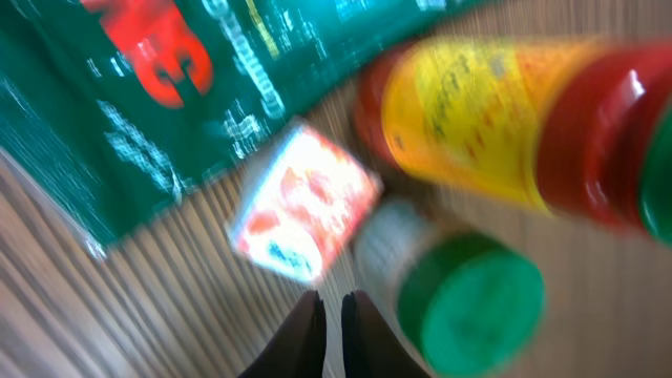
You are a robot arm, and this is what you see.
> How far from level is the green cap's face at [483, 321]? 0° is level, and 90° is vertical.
5 degrees
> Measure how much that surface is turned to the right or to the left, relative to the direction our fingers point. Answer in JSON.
{"direction": "right", "degrees": 16}
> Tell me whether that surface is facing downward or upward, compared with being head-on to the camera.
Down
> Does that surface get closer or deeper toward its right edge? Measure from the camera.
Deeper
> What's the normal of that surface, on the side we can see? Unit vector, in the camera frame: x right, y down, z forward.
(0.27, 0.26, -0.93)
